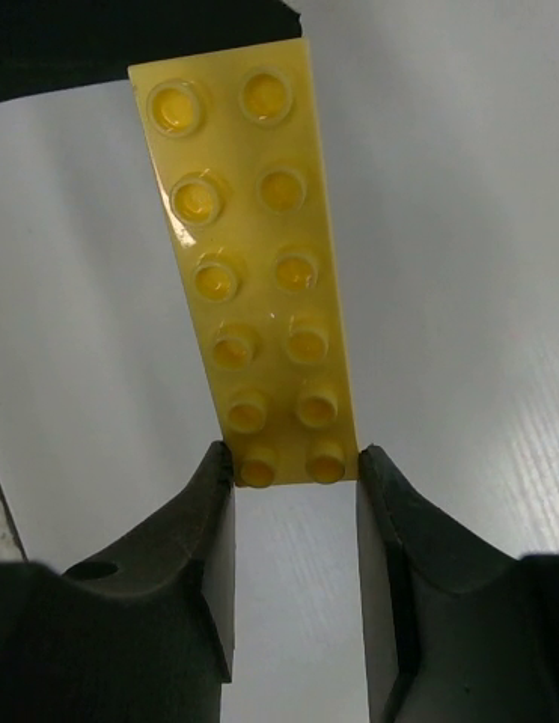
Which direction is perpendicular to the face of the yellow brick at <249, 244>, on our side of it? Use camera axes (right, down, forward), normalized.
(-0.05, 0.45, -0.89)
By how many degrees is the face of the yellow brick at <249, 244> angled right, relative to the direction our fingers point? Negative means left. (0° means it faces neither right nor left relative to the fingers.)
-1
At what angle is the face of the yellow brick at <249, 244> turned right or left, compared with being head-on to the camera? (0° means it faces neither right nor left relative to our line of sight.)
6 deg left
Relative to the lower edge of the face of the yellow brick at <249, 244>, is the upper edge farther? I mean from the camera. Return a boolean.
false
